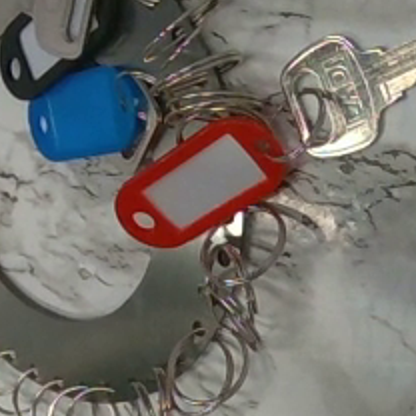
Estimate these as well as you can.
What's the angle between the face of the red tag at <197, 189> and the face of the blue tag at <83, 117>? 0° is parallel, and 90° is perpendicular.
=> 34 deg
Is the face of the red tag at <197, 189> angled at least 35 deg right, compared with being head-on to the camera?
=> no
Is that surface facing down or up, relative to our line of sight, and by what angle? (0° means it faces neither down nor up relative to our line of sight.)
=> 33 deg down
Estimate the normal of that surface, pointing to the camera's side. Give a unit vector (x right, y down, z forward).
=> x=-0.28, y=0.53, z=-0.80
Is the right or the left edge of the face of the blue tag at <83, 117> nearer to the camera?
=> right
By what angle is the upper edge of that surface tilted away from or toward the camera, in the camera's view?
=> 7 deg toward
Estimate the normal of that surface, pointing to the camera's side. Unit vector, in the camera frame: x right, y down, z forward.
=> x=-0.70, y=0.13, z=-0.70
